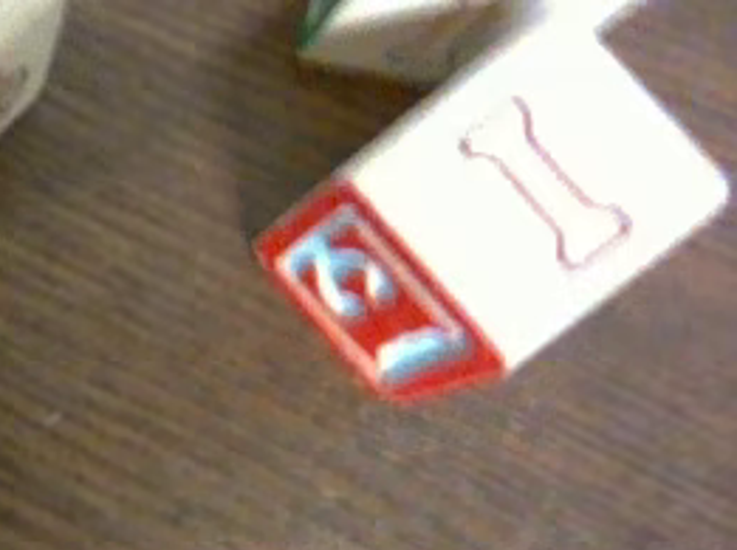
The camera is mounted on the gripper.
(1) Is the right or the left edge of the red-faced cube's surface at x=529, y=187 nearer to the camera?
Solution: left
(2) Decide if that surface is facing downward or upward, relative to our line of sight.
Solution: up
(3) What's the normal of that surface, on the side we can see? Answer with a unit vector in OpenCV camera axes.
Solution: [0.42, -0.23, -0.88]
